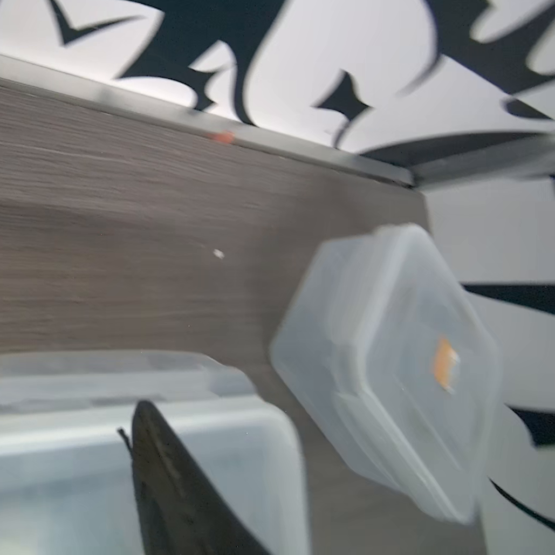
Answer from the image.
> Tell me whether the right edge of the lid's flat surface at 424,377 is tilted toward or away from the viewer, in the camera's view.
Away from the viewer.
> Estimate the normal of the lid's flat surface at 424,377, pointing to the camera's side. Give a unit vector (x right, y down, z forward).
x=0.80, y=-0.09, z=-0.59
